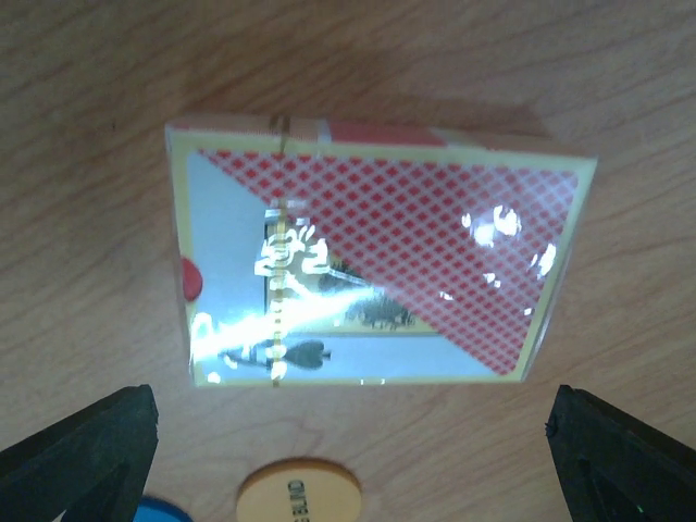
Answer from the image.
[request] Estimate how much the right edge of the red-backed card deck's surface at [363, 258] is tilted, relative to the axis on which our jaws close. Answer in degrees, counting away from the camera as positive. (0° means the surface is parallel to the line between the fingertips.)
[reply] 8
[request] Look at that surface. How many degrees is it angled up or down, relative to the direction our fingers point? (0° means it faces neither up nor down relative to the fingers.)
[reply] 1° down.
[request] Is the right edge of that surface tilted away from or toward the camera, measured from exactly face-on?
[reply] Away.
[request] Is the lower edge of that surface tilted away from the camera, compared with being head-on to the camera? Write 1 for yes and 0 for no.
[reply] 1
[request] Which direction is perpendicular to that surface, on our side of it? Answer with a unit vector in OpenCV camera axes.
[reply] [0.12, 0.44, -0.89]
